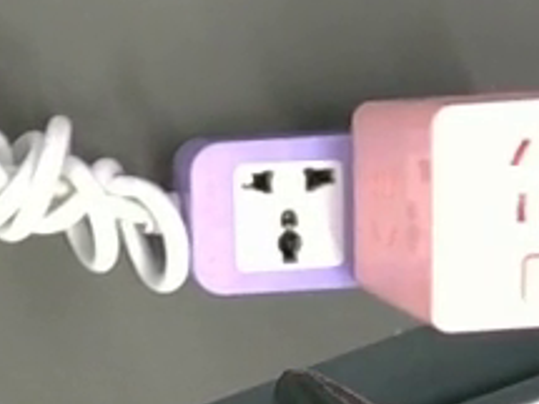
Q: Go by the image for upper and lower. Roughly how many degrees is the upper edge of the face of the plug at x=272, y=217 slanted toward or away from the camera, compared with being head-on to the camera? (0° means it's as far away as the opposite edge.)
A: toward by 4°
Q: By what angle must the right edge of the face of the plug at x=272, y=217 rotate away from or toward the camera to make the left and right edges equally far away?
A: turn it toward the camera by 14°
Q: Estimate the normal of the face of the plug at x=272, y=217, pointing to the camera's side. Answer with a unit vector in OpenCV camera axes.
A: [0.24, 0.05, -0.97]
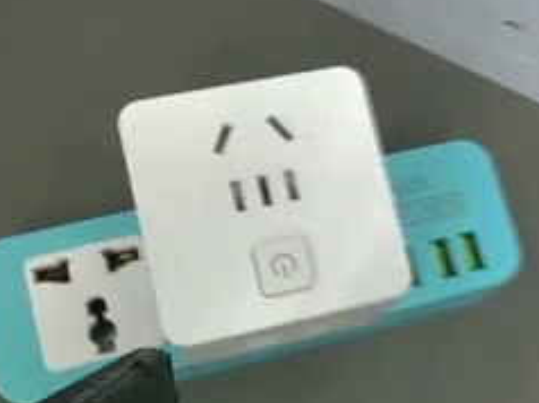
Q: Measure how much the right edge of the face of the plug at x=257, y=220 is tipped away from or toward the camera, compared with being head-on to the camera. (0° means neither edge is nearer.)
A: away by 2°
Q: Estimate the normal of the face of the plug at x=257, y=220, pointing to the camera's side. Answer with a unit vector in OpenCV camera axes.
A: [0.05, -0.23, -0.97]
